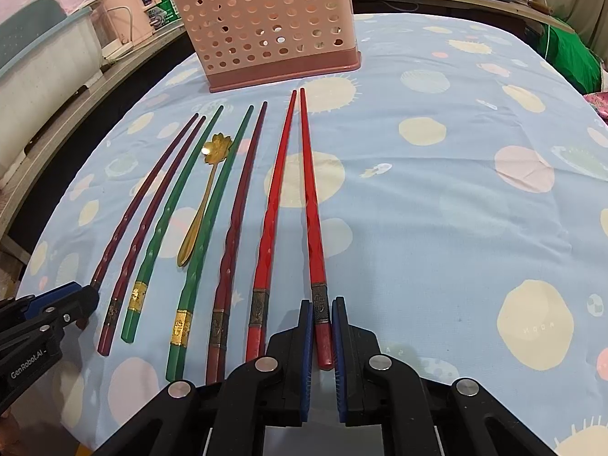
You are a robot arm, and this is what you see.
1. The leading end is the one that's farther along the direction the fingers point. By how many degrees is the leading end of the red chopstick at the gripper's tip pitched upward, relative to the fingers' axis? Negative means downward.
41
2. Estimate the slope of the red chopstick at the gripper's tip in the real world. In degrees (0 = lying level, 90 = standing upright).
1 deg.
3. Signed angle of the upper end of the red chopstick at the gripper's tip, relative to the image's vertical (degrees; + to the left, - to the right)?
5
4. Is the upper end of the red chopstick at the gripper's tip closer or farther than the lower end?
Farther.
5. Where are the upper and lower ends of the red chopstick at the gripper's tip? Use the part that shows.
301,88 and 327,369
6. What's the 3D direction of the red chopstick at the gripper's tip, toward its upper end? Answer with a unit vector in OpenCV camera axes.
[-0.05, -0.80, 0.60]
